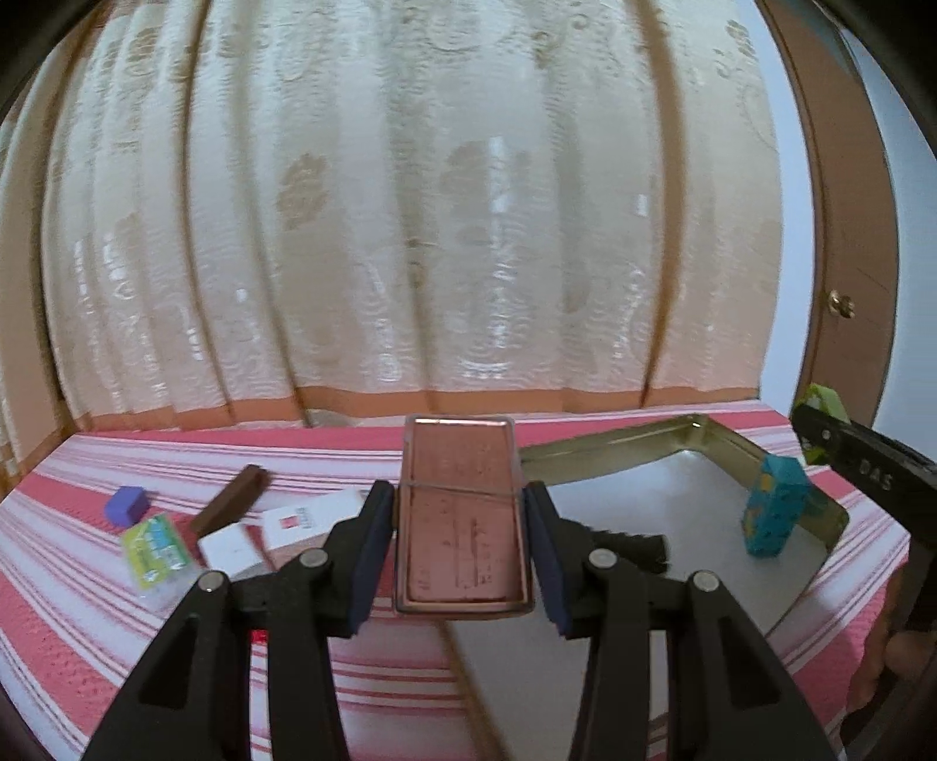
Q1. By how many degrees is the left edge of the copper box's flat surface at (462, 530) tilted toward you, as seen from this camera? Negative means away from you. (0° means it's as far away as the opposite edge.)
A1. 3

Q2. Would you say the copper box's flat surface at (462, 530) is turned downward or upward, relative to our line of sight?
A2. up

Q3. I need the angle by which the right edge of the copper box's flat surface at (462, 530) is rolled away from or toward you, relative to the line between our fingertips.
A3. 2 deg away

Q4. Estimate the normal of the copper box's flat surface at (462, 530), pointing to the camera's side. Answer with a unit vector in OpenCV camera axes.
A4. x=0.06, y=-0.67, z=-0.74

